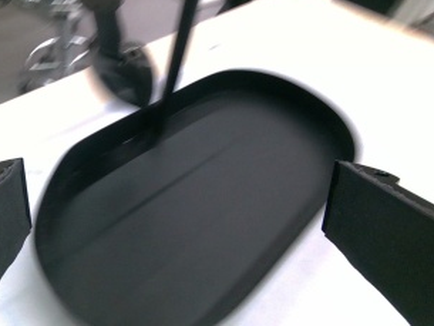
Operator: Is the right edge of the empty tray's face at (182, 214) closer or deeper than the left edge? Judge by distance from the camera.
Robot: Deeper
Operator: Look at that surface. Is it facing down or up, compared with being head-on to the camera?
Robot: Up
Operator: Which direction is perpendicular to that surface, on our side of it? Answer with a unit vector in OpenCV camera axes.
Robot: x=0.27, y=-0.62, z=-0.74
